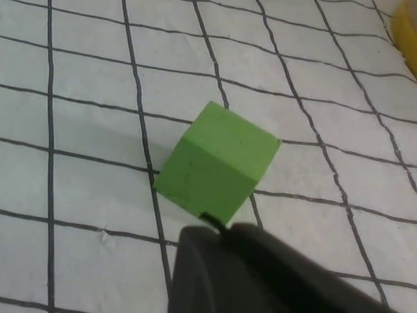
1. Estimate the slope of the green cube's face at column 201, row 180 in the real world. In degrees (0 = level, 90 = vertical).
88 deg
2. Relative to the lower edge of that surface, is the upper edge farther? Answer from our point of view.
Nope
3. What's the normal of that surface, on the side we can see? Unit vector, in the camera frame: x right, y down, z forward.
[-0.33, 0.51, -0.79]
